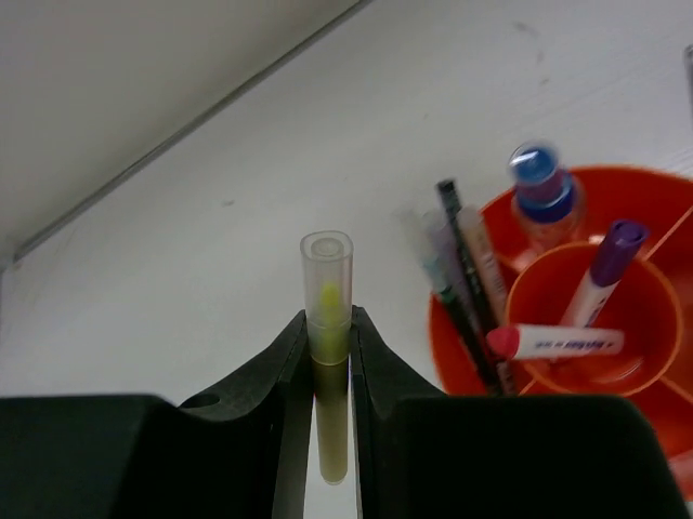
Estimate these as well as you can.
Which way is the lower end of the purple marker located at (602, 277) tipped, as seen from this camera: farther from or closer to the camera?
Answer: farther from the camera
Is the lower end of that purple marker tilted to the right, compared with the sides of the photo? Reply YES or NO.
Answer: NO
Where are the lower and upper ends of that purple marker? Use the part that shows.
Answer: (571, 330) and (633, 221)
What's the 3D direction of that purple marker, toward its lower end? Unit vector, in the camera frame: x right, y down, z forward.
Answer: x=0.17, y=0.58, z=0.80
